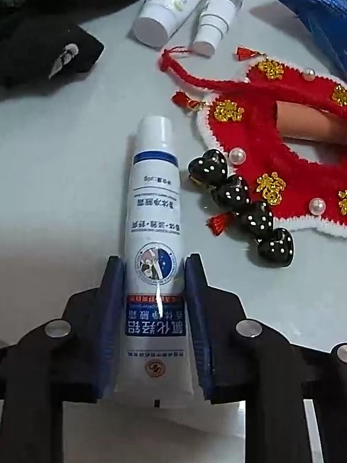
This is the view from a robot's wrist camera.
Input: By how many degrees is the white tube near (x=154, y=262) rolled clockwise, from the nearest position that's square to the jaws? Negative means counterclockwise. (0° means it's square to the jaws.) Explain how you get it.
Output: Ends: upper (x=157, y=115); lower (x=151, y=408)
Axis, lower to upper (right, down, forward): [0.00, -0.94, 0.33]
Fingers: [-0.05, -0.38, 0.92]
Result: 1
